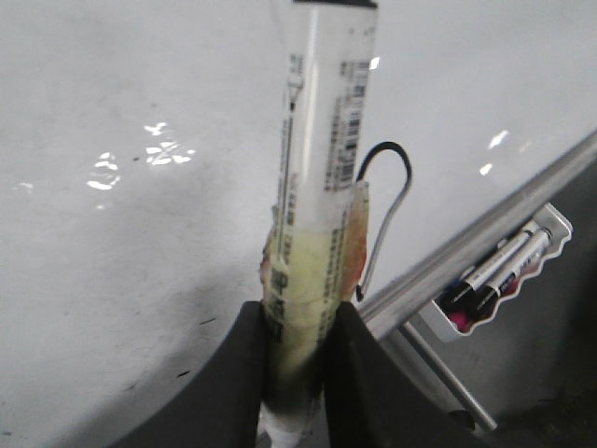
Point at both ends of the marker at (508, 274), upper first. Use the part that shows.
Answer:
(549, 230) and (469, 317)
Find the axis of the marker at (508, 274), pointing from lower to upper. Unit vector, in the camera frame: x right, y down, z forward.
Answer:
[0.72, -0.46, 0.52]
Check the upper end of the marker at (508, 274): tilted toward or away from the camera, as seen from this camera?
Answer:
Away from the camera
